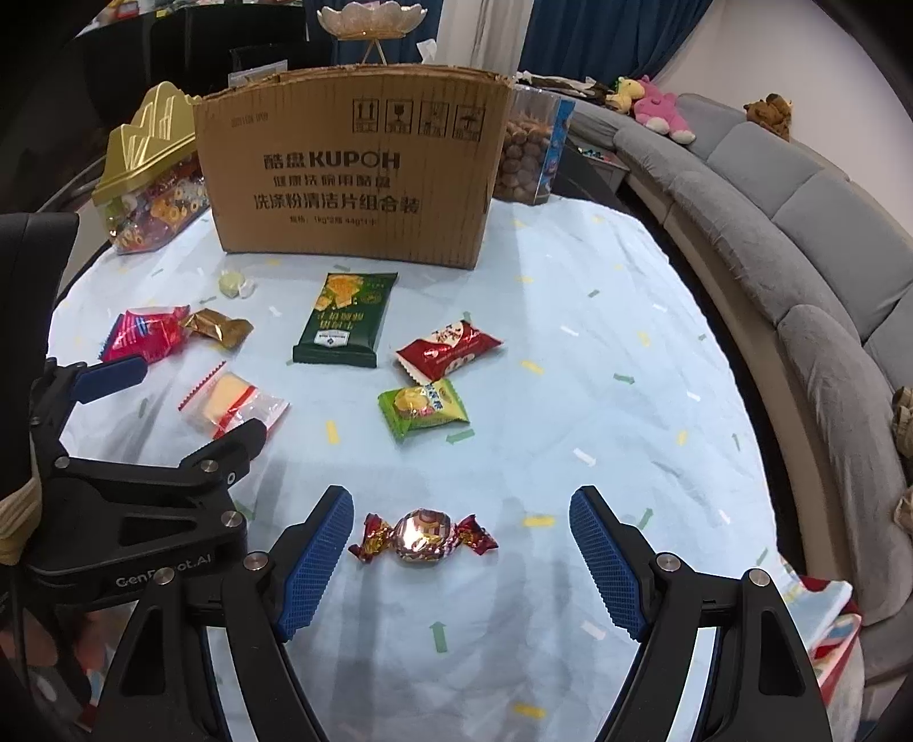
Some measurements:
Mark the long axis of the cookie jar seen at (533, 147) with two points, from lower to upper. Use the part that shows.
(522, 205) and (544, 90)

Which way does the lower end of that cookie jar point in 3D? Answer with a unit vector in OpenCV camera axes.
(-0.09, 0.69, 0.72)

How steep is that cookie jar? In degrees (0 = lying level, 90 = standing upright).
85°

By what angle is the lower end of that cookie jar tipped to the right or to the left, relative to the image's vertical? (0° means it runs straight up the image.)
Left by 11°

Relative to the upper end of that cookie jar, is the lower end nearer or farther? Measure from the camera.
Farther

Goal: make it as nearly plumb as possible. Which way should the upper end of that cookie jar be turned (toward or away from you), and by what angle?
Turn it toward me by 5°

